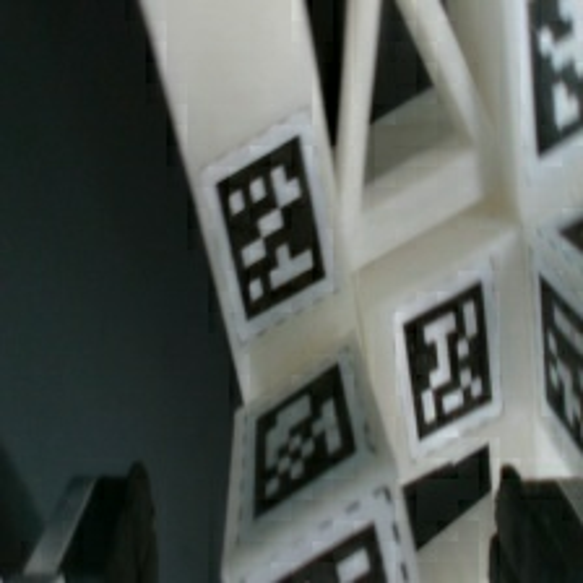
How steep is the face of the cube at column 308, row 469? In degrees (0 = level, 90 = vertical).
87°
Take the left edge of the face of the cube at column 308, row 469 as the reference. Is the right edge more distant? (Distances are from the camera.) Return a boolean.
False
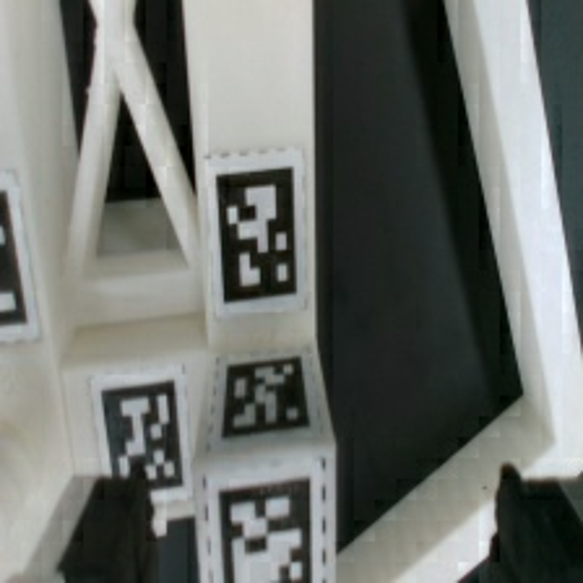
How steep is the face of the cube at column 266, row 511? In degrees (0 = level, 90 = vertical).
2°
